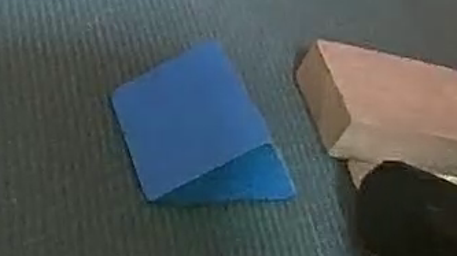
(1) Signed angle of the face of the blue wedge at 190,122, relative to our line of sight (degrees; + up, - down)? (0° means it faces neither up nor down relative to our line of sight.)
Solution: 31
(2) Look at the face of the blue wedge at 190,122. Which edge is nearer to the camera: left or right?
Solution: the right edge
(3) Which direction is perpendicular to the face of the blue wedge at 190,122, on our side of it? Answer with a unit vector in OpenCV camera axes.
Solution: (-0.27, -0.48, -0.83)
